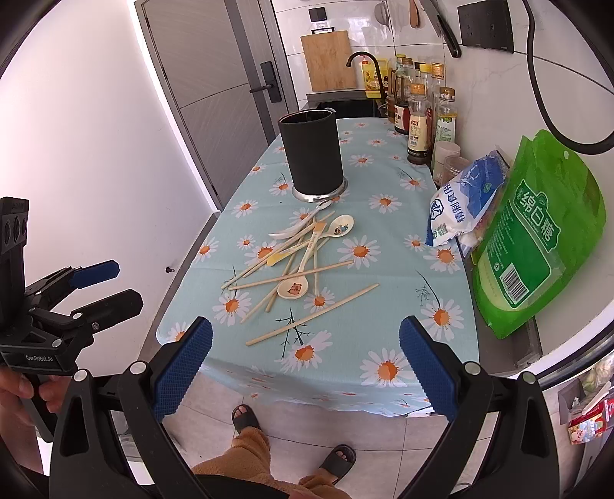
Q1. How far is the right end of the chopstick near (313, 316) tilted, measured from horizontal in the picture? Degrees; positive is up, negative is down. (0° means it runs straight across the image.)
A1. 25

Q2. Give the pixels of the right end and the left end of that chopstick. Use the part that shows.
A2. (378, 283) and (246, 344)

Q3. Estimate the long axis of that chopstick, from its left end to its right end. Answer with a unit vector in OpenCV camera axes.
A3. (0.91, -0.39, 0.16)

